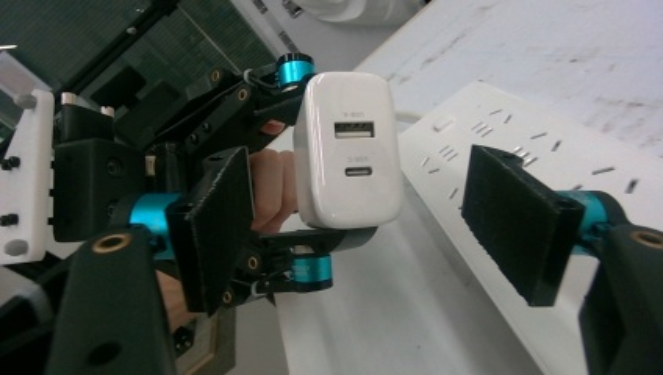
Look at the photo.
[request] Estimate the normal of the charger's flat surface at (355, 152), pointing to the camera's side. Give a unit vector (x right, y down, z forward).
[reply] (0.16, -0.14, -0.98)
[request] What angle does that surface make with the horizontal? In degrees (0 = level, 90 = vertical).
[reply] 64 degrees
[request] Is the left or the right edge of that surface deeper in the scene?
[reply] right
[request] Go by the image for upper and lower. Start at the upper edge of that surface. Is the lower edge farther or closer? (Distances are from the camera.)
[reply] closer
